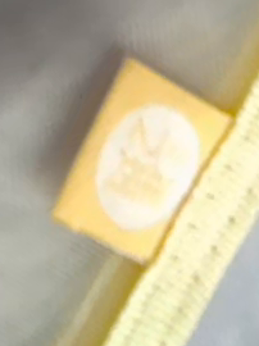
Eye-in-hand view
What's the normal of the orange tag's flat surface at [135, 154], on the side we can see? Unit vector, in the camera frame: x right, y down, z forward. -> (0.37, 0.57, -0.73)
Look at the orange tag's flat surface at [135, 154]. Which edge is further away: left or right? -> Right.
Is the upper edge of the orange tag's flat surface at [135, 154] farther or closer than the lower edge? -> Closer.
